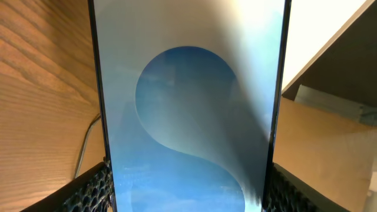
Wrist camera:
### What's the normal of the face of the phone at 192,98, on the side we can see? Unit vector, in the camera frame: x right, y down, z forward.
x=-0.01, y=0.23, z=-0.97

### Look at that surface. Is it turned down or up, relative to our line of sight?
Down.

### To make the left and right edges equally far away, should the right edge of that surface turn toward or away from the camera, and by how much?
Turn it toward the camera by 1°.

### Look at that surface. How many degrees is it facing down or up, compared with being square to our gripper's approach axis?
Up by 13°.

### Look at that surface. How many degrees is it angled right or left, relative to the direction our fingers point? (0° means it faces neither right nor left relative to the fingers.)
0°.

